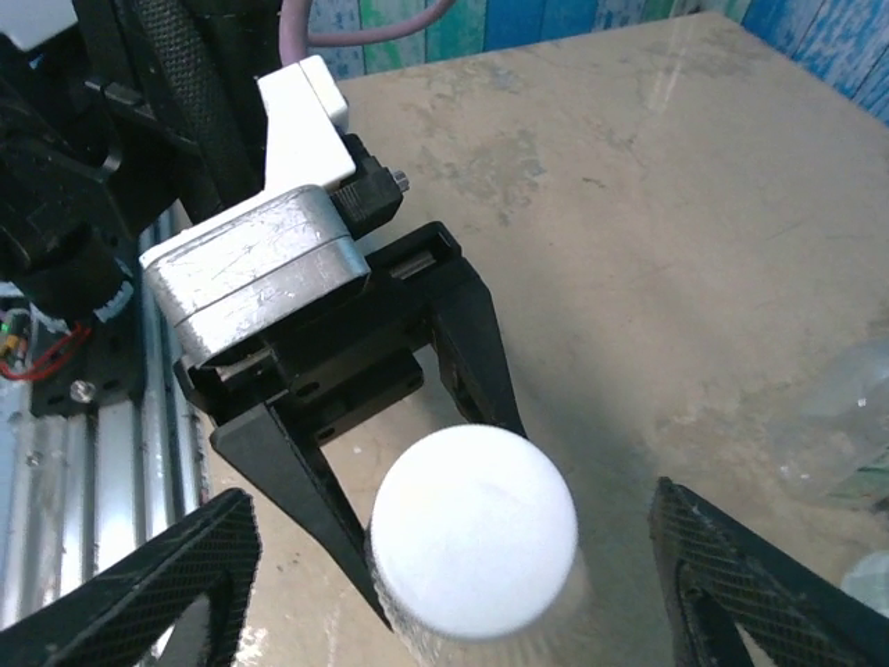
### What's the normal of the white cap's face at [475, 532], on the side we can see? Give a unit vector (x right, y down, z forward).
[-0.03, -0.47, -0.88]

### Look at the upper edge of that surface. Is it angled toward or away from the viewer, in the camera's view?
Away

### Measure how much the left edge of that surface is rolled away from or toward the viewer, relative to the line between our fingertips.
0 deg

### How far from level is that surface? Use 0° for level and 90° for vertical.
8 deg

